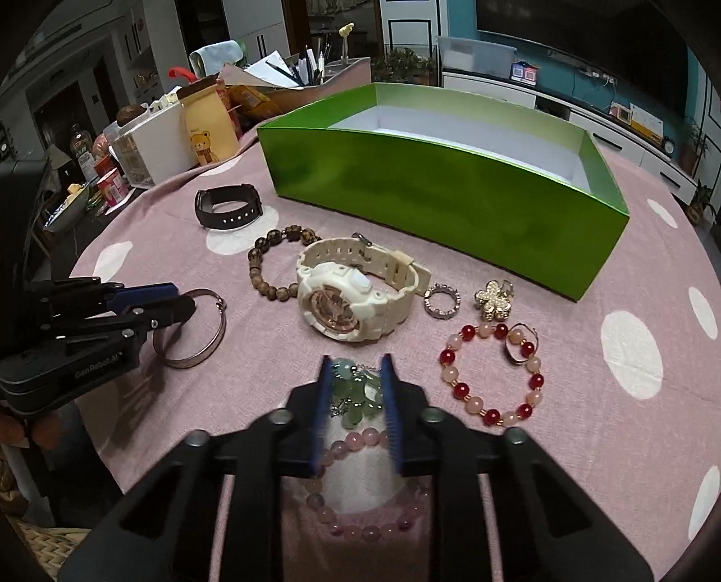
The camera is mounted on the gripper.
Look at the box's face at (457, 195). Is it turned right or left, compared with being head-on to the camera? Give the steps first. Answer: Normal (right, down, forward): [-0.53, 0.69, -0.48]
Result: Left.
